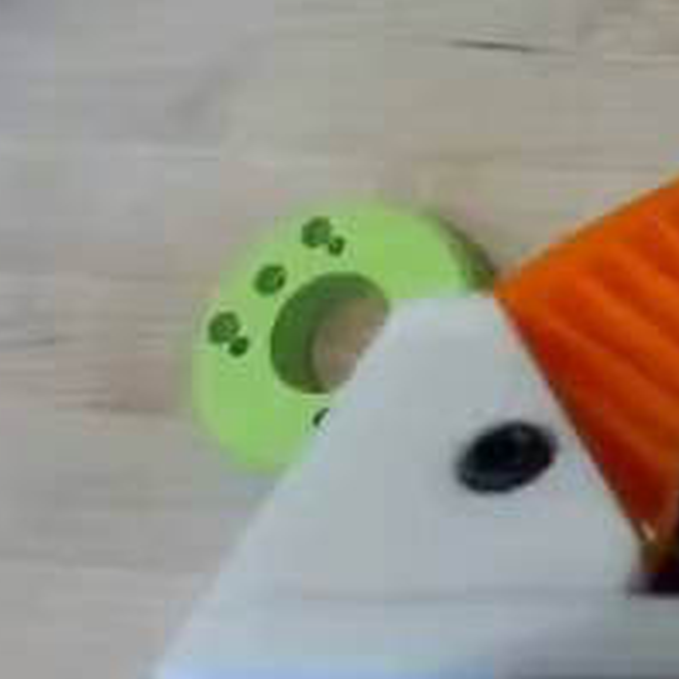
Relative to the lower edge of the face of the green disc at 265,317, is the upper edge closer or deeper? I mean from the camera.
deeper
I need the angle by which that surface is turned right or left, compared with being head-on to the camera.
33 degrees left
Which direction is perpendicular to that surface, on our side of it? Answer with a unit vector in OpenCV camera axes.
[-0.50, -0.22, -0.84]
